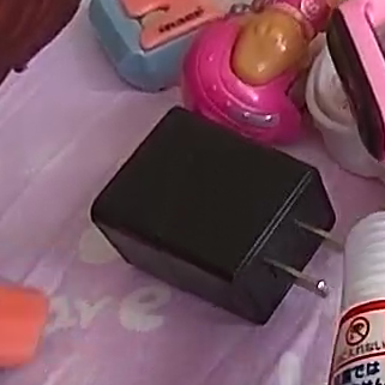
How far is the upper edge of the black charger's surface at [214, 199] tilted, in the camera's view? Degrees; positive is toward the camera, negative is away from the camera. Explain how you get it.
Normal (right, down, forward): [-0.34, -0.55, -0.76]
Result: -35
